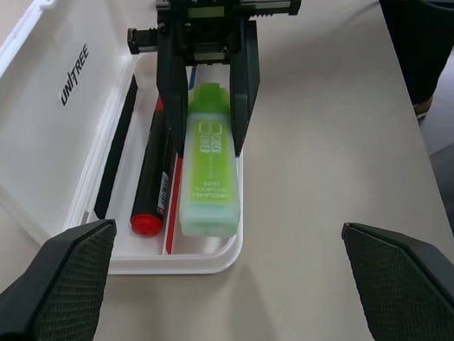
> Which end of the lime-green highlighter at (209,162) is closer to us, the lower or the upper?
The lower end.
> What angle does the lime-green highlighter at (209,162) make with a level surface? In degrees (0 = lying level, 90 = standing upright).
2°.
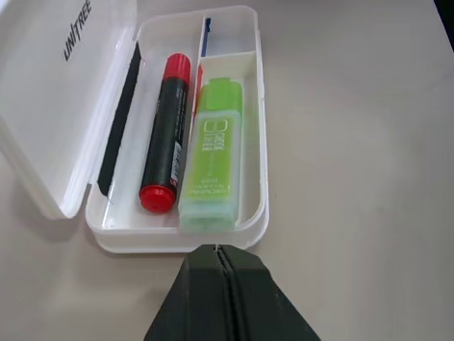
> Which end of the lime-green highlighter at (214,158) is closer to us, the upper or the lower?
The lower end.
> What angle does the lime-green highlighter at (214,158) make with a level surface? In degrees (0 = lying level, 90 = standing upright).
5°.
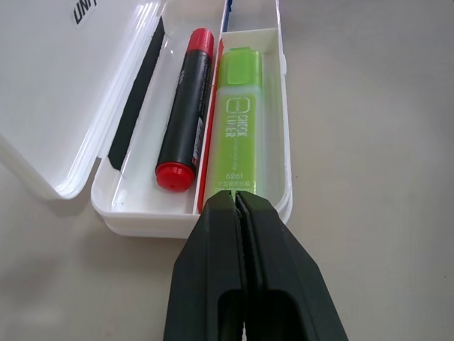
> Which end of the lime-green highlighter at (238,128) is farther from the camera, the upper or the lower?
The upper end.
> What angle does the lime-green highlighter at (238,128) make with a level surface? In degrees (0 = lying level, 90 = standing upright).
3°.
